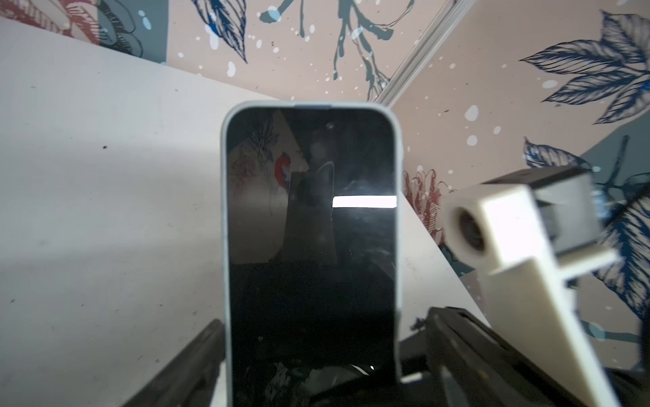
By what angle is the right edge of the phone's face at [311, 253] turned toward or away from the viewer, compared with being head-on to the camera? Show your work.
Normal (right, down, forward): (0.06, 0.05, -1.00)
Result: 0°
